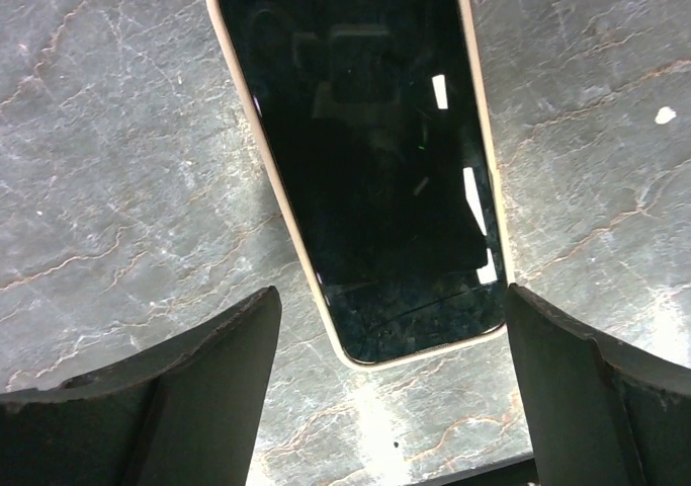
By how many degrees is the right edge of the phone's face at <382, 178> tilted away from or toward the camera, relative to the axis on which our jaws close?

5 degrees away from the camera.

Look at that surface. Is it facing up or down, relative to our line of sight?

Down.

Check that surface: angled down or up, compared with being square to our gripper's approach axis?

Up.

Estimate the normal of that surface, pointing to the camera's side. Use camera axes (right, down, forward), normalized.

(-0.01, 0.37, -0.93)

